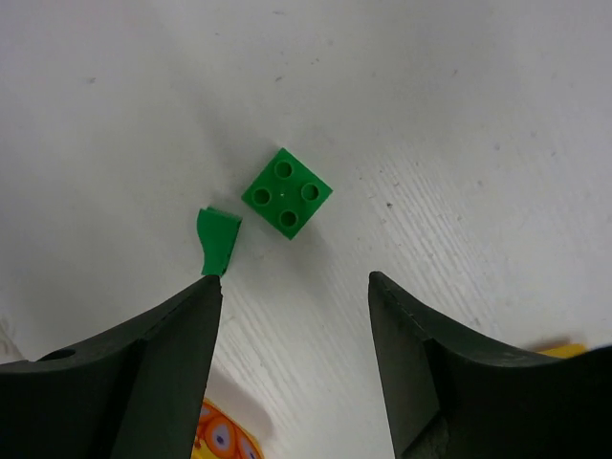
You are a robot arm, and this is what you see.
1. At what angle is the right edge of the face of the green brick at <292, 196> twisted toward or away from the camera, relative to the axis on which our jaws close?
away from the camera by 2°
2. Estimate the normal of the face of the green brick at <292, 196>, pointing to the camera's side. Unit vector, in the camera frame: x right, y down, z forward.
[0.02, 0.11, -0.99]
